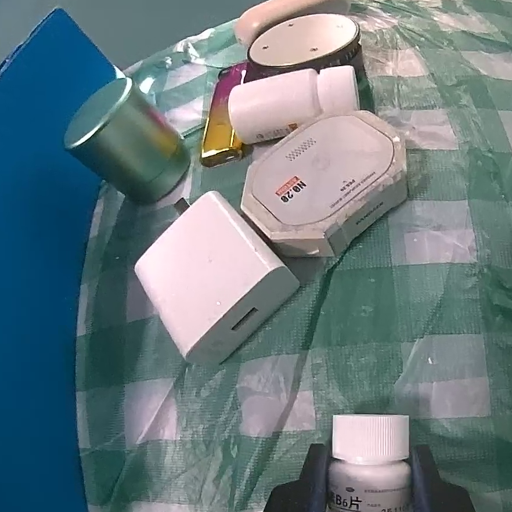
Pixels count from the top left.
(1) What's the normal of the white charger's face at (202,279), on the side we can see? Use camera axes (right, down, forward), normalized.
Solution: x=-0.35, y=-0.39, z=-0.85
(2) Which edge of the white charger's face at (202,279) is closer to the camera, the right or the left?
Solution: right
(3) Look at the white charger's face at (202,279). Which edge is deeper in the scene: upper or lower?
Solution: upper
